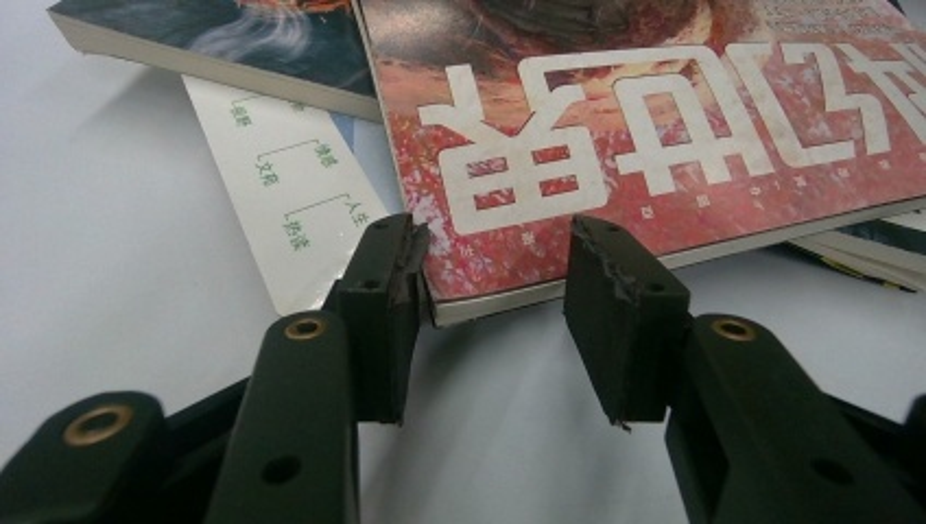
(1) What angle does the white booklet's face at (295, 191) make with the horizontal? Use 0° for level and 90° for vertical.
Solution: 1 degree
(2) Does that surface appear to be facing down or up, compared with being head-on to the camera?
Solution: Up
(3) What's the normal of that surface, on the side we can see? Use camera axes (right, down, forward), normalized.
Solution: (0.09, -0.52, -0.85)
